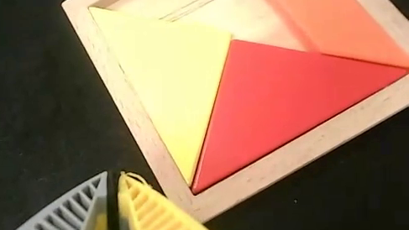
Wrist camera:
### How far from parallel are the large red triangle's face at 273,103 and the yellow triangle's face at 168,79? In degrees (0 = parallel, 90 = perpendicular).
0 degrees.

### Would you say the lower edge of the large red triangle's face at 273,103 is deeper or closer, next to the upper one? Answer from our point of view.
Closer.

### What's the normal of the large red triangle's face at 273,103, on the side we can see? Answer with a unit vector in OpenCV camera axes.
(0.02, -0.31, -0.95)

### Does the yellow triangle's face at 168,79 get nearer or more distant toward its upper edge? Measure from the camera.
More distant.

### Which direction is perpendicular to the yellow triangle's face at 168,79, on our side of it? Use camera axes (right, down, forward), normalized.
(0.02, -0.31, -0.95)

